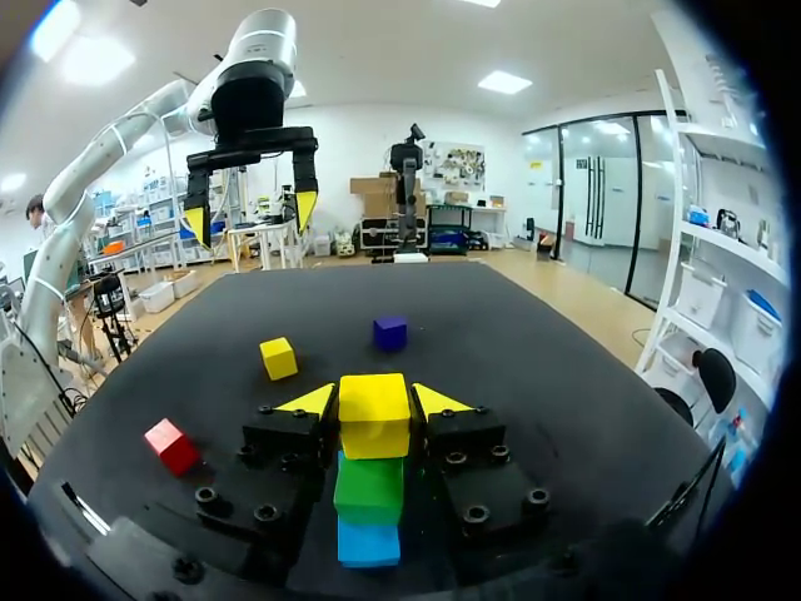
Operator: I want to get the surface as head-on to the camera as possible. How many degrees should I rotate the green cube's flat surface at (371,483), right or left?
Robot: Turn it right by 3 deg
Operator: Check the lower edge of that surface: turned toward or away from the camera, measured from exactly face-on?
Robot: Toward
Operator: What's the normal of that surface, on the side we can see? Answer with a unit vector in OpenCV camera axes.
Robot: x=0.00, y=-0.92, z=-0.39
